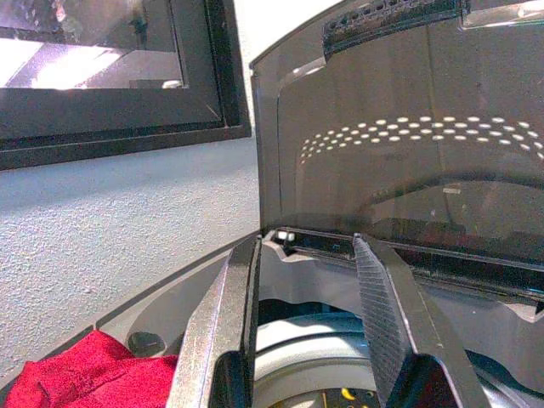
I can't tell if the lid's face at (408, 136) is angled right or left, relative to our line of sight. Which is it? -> left
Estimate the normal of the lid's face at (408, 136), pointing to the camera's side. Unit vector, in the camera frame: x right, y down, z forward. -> x=-0.71, y=0.21, z=-0.67
